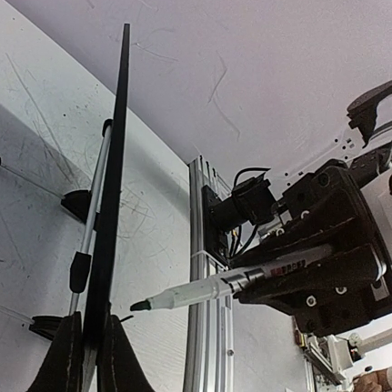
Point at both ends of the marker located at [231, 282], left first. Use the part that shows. [130, 307] and [331, 246]
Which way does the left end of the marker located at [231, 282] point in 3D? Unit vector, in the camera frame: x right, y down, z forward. [-0.84, 0.09, -0.54]
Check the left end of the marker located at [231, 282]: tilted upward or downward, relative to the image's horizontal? Down.
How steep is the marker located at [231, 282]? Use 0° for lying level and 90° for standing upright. 30°.
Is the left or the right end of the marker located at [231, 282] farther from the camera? The right end.
